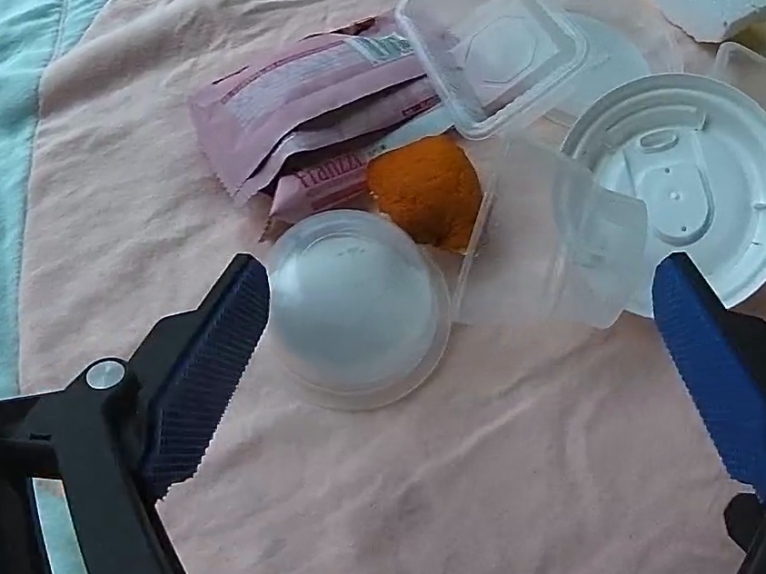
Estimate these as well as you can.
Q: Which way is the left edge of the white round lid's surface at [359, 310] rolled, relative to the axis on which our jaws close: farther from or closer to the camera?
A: closer
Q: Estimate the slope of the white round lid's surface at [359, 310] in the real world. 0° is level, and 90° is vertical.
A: 39 degrees
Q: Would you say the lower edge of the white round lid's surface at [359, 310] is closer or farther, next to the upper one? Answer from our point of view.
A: farther
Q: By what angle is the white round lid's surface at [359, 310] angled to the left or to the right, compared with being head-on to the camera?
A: 17 degrees right
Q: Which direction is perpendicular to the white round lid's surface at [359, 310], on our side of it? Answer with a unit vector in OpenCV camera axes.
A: [0.31, 0.24, -0.92]
